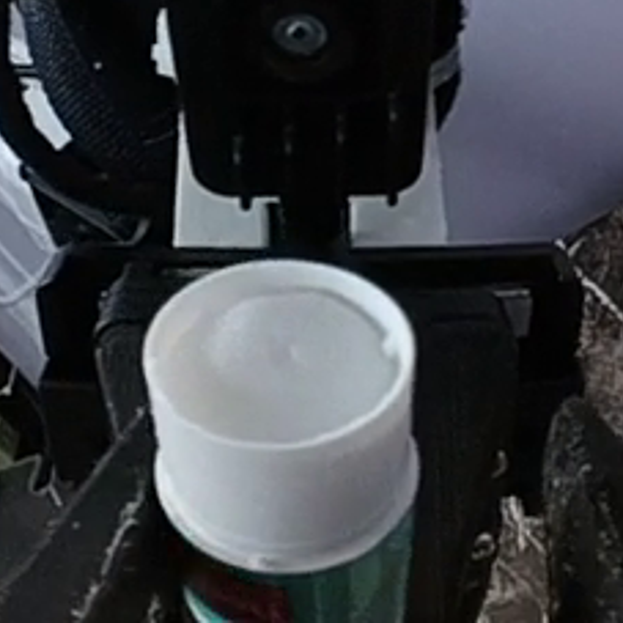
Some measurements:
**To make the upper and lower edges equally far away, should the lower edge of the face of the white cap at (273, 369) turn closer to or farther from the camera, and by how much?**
turn it 21 deg farther from the camera

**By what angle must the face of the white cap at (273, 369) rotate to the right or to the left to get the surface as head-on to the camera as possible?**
turn it 3 deg right

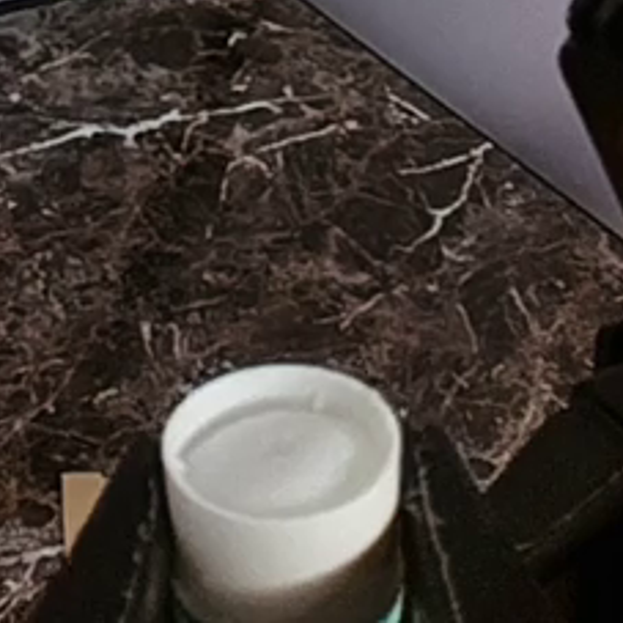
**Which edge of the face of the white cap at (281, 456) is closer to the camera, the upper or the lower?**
lower

